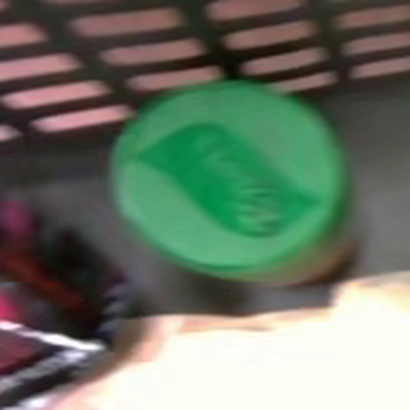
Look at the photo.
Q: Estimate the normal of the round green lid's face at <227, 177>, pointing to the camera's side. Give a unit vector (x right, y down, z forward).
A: (-0.21, -0.14, -0.97)
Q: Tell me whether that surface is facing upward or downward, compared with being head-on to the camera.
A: Upward
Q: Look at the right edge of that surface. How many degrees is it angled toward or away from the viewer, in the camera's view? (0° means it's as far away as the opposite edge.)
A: 11 degrees toward the viewer
